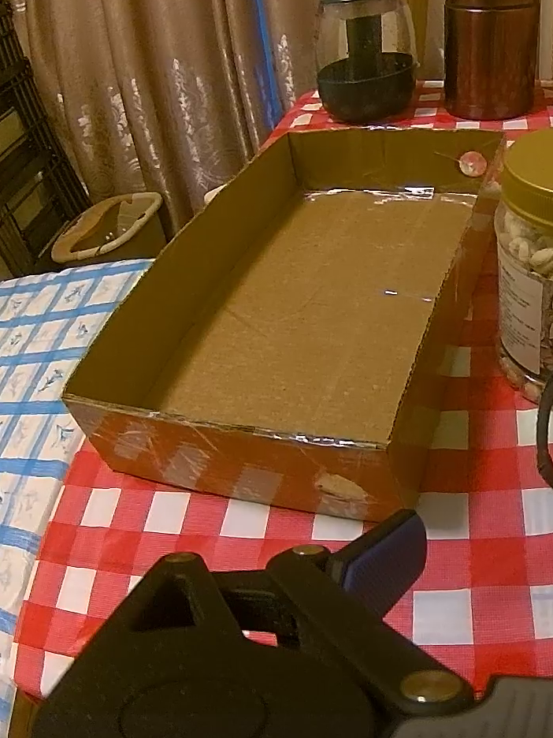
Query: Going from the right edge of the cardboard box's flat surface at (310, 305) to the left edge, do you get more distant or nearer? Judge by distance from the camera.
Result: more distant
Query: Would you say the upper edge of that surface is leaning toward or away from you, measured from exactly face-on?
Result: away from me
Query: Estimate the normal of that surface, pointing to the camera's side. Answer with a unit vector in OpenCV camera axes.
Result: x=-0.30, y=-0.70, z=-0.65
